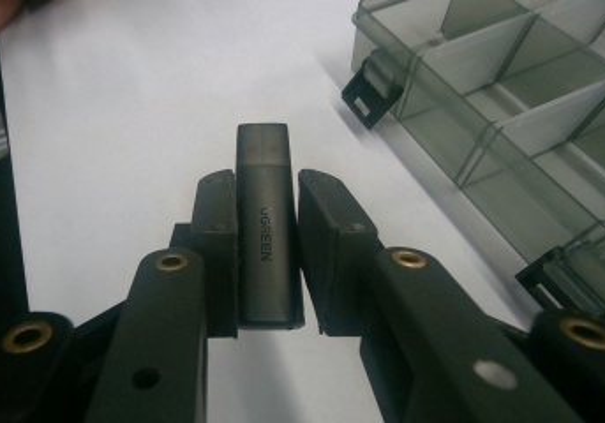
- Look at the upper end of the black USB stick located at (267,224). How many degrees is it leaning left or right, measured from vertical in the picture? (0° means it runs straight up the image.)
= 5 degrees left.
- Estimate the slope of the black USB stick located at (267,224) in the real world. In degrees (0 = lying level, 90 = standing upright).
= 0 degrees.
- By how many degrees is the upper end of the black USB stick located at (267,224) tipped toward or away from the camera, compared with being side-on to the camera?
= 31 degrees away.
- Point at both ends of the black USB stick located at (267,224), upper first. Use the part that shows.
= (258,123) and (276,328)
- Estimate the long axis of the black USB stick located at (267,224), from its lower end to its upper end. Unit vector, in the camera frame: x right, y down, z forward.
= x=-0.12, y=-0.86, z=0.50
